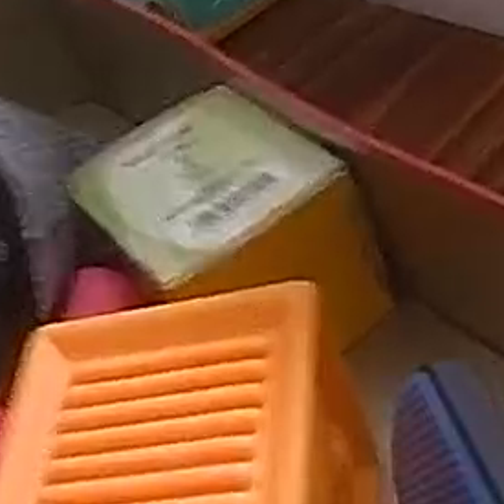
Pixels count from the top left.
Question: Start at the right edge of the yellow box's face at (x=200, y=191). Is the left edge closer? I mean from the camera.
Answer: No

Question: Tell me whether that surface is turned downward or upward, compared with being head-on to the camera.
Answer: Upward

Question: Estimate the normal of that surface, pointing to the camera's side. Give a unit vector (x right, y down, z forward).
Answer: [-0.32, -0.69, -0.65]

